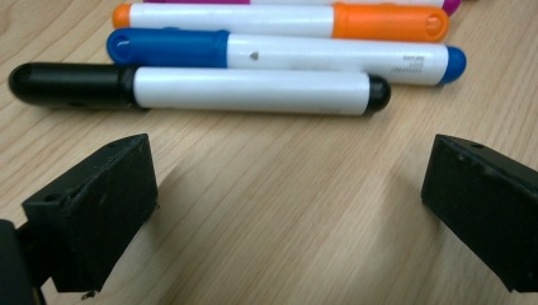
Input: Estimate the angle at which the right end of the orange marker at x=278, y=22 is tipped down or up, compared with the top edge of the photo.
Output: 2° down
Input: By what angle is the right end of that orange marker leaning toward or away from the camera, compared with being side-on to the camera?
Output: 2° away
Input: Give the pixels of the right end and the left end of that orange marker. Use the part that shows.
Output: x=447, y=29 and x=112, y=18
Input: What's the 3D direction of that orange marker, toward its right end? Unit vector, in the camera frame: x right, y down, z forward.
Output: x=1.00, y=0.03, z=0.01
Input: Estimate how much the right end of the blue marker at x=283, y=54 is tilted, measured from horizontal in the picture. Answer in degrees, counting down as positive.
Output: 4
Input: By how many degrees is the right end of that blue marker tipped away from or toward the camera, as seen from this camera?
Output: 5° away
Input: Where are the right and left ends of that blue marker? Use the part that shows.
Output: x=465, y=66 and x=107, y=43
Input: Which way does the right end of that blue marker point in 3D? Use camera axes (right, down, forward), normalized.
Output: x=1.00, y=0.05, z=0.04
